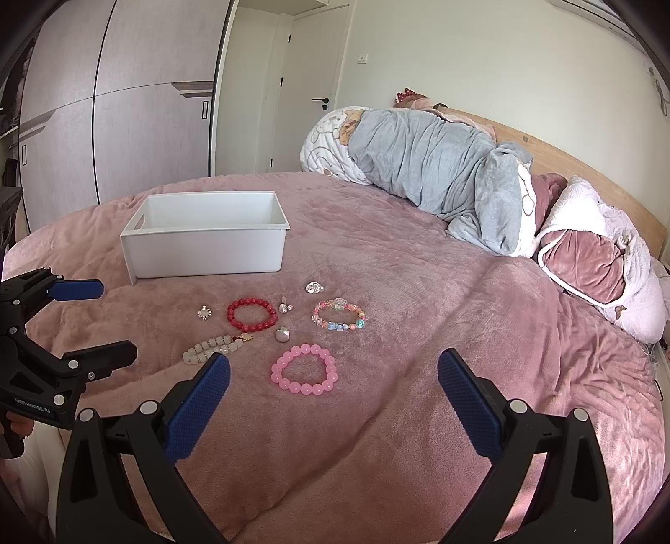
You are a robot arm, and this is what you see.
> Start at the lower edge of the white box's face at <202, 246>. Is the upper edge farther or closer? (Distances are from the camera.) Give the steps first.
Normal (right, down, forward): [0.32, 0.65, -0.69]
Result: Closer
